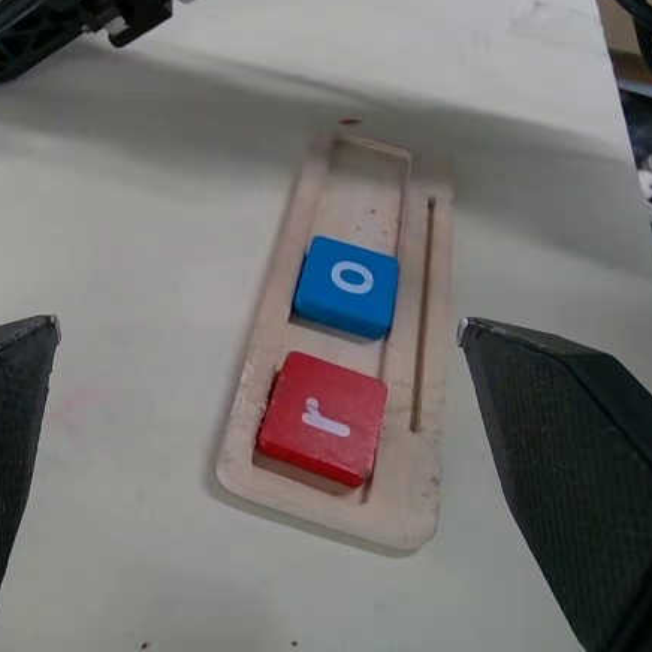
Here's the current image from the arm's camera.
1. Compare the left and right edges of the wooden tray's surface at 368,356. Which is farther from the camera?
The right edge
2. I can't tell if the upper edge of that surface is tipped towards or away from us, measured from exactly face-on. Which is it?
Away
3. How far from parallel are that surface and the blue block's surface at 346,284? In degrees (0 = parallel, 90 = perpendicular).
3°
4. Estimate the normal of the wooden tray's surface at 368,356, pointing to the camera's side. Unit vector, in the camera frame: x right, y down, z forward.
x=0.26, y=-0.57, z=-0.78
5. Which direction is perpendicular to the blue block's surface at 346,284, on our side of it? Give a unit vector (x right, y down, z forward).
x=0.26, y=-0.54, z=-0.80
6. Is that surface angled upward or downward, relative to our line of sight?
Up
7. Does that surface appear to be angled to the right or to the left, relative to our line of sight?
Right
